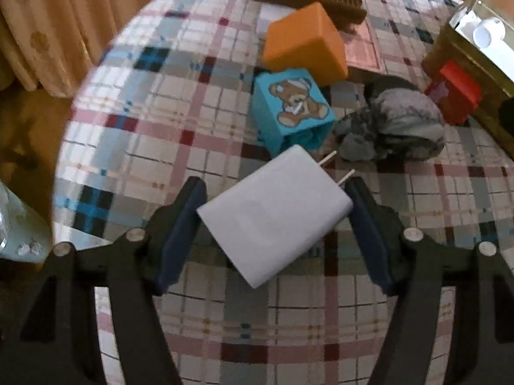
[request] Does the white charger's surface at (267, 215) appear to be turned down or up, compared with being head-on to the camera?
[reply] Up
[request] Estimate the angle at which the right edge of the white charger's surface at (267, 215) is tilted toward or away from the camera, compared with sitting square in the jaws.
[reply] 1° toward the camera
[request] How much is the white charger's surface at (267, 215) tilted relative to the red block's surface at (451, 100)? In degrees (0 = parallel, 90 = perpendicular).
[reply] 82°
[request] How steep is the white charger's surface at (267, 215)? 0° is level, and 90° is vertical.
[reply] 10°
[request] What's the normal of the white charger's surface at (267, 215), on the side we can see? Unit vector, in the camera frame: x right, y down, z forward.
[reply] [-0.06, -0.31, -0.95]
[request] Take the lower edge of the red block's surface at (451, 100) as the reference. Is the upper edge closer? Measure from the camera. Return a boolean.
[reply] True
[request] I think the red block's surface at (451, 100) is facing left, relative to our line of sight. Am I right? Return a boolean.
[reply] True
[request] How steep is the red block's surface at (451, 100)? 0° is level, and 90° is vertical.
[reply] 90°
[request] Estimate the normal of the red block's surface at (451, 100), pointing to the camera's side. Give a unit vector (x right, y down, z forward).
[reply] [-0.76, 0.59, -0.28]
